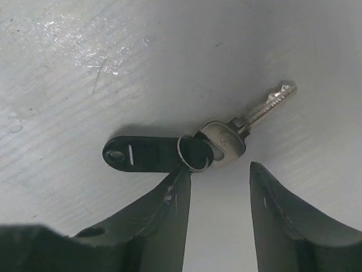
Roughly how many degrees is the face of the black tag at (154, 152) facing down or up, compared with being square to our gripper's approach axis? 26° up
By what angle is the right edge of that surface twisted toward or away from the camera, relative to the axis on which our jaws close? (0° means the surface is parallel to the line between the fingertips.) 4° away from the camera
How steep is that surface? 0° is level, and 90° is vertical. 4°
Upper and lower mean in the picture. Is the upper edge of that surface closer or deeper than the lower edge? closer
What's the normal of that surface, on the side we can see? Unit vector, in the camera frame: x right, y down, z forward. (-0.05, 0.43, -0.90)
